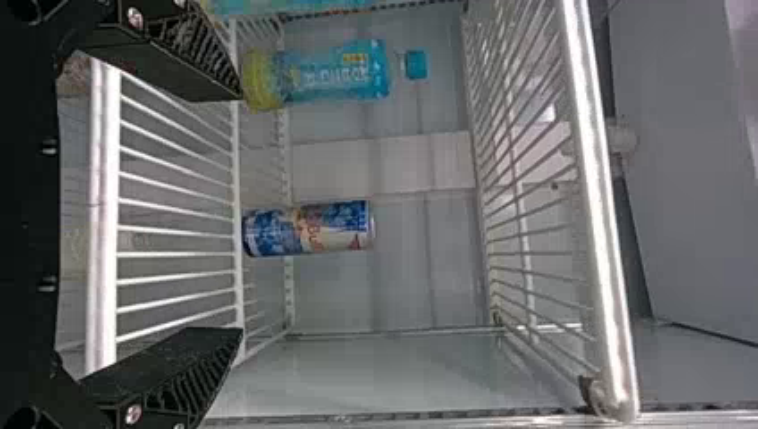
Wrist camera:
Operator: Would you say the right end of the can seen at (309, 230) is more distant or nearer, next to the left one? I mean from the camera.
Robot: Nearer
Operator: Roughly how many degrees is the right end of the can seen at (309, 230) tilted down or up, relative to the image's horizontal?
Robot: 5 deg up
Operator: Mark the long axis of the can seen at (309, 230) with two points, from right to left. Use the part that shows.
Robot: (373, 225) and (242, 236)
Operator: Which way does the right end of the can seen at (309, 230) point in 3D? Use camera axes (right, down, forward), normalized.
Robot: x=0.99, y=-0.09, z=-0.08
